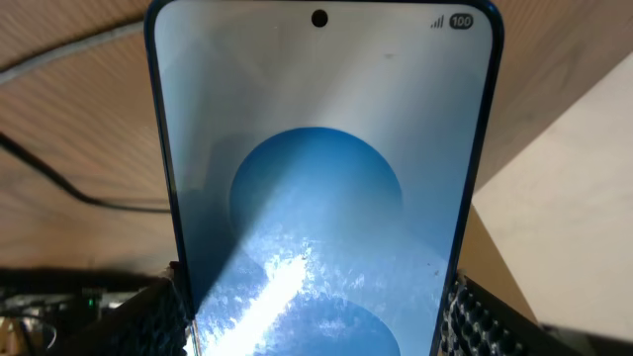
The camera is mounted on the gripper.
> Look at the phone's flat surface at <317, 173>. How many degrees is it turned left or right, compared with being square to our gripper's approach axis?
2 deg left
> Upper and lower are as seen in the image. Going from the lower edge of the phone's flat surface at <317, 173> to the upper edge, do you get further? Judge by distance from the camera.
no
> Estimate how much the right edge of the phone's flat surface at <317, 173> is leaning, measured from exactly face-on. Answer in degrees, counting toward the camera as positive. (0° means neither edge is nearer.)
3
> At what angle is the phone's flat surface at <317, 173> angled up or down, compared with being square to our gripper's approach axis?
6 deg up
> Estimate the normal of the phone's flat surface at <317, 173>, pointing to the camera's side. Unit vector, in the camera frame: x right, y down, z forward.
[-0.05, 0.34, -0.94]
